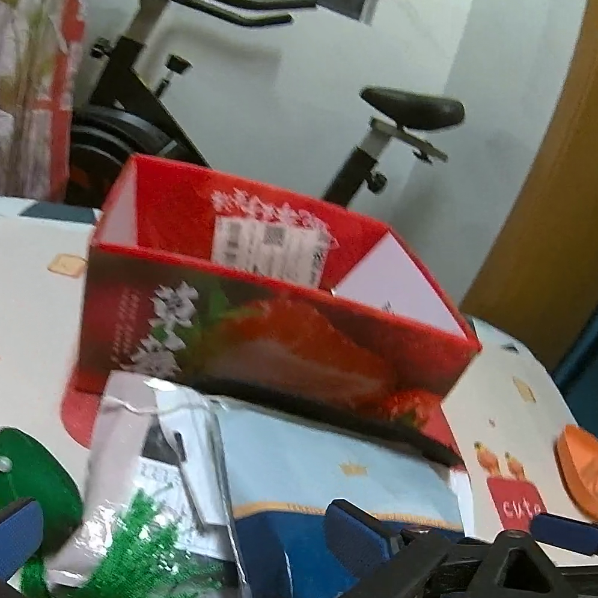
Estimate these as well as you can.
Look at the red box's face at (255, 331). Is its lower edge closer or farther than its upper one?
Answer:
Farther
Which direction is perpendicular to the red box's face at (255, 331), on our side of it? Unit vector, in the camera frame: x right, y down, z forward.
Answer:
(0.17, 0.52, -0.84)
